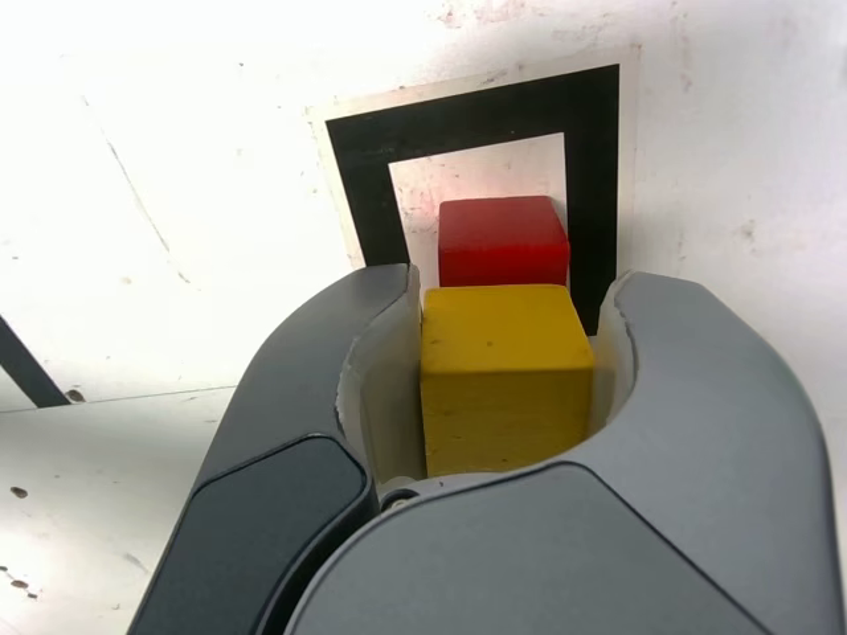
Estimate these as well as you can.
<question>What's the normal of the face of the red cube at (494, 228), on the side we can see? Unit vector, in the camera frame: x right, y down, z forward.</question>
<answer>x=-0.10, y=-0.81, z=-0.57</answer>
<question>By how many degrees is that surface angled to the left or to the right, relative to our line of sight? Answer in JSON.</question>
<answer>{"direction": "left", "degrees": 4}</answer>
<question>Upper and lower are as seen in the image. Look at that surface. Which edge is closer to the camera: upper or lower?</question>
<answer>lower</answer>
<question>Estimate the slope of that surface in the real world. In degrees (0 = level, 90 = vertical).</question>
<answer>89°</answer>
